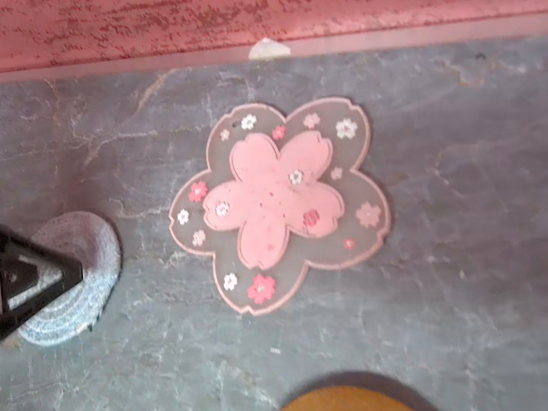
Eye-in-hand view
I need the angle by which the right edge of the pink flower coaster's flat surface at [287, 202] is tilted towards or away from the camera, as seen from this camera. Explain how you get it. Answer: Normal (right, down, forward): x=-0.26, y=-0.45, z=-0.85
Result: 15° towards
